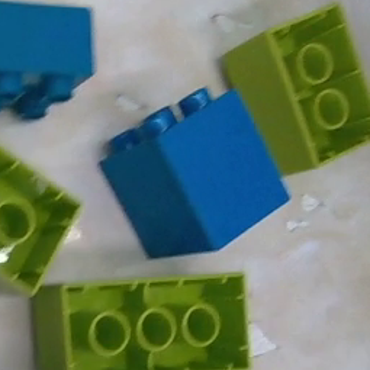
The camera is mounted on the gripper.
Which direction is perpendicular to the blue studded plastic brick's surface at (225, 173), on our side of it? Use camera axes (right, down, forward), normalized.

(0.60, -0.17, -0.78)

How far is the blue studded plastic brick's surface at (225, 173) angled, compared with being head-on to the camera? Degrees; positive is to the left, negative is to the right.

-41

